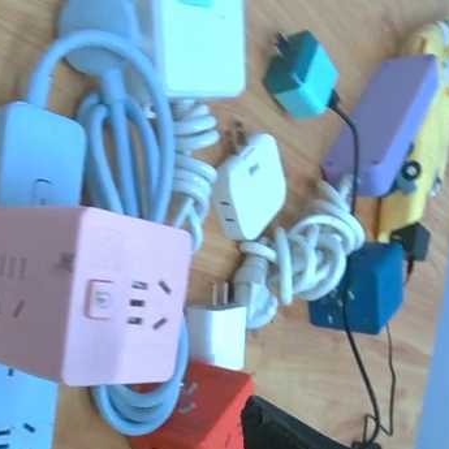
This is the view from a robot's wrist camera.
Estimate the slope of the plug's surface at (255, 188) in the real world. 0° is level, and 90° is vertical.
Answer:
2°
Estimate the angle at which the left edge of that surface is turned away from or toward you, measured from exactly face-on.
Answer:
toward by 59°
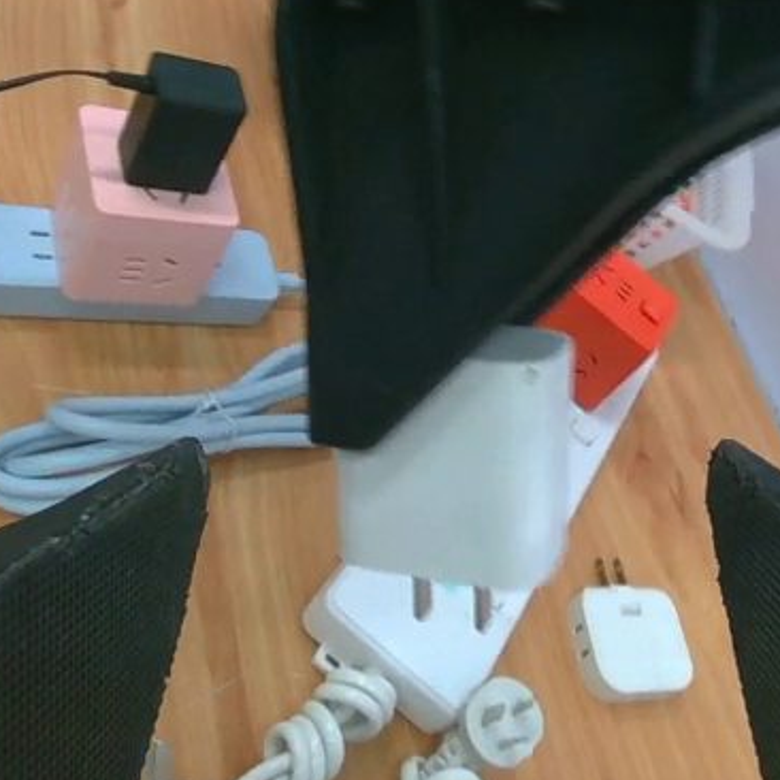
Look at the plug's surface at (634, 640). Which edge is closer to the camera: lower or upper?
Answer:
lower
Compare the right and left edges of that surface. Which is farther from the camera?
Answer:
right
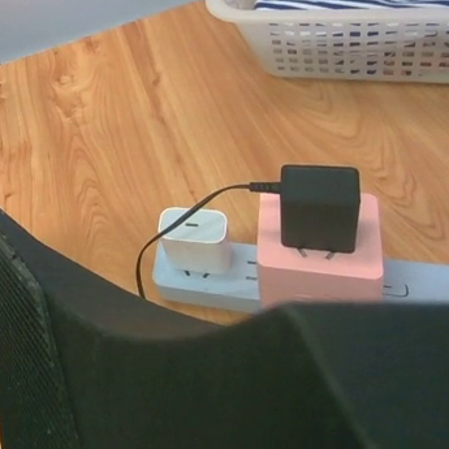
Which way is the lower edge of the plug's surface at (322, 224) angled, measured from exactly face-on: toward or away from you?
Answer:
away
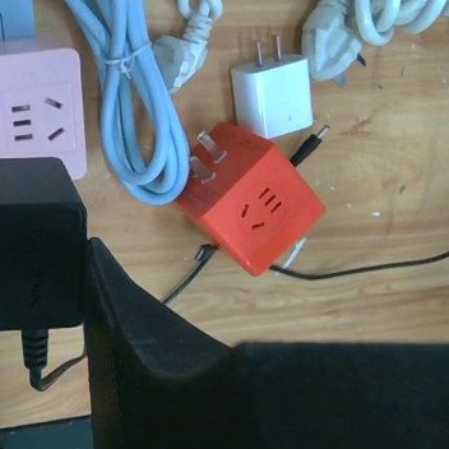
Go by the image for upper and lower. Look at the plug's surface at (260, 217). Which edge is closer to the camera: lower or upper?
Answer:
upper
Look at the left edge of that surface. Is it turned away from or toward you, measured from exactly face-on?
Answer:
toward
